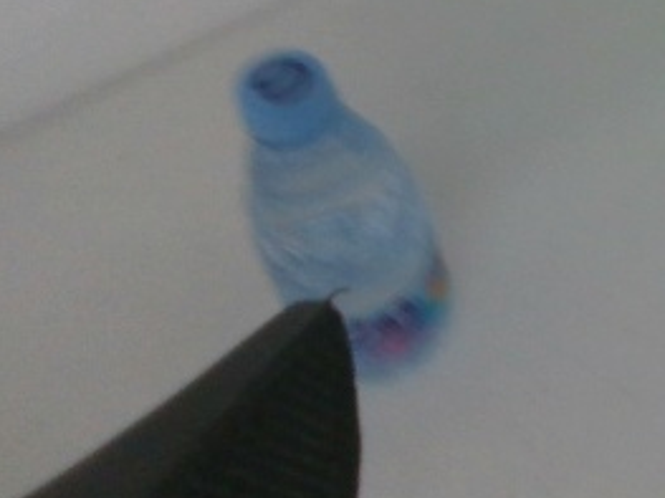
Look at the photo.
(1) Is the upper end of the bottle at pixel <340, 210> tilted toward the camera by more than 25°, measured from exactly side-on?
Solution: Yes
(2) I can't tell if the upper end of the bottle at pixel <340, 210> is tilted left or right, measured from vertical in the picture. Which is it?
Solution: Left
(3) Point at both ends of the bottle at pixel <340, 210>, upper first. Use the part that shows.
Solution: <254, 60> and <424, 358>
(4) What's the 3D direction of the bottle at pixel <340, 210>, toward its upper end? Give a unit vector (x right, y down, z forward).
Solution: (-0.35, -0.60, -0.72)
